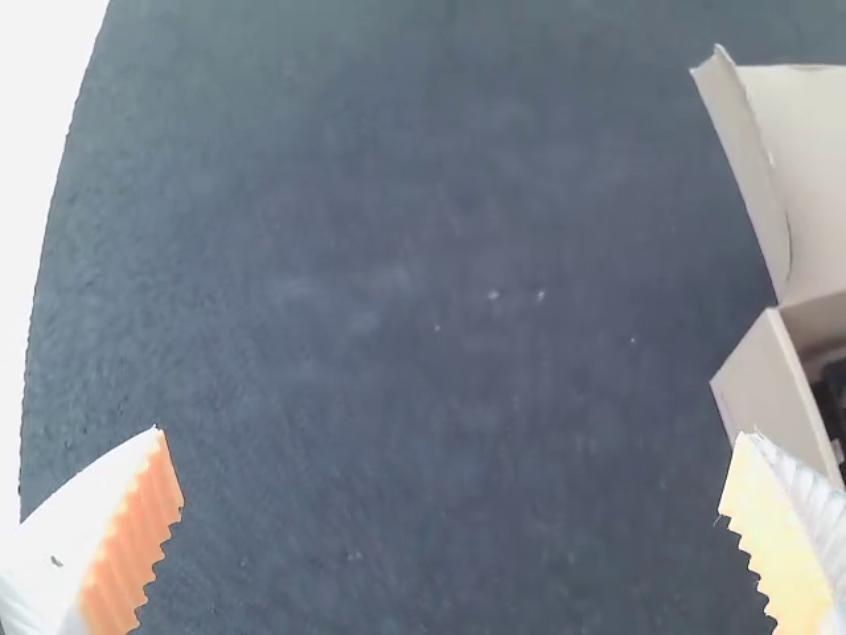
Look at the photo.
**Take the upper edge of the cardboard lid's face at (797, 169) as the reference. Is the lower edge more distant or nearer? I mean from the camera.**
Nearer.

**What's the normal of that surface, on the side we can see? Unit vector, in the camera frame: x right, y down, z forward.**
x=-0.06, y=-0.36, z=-0.93

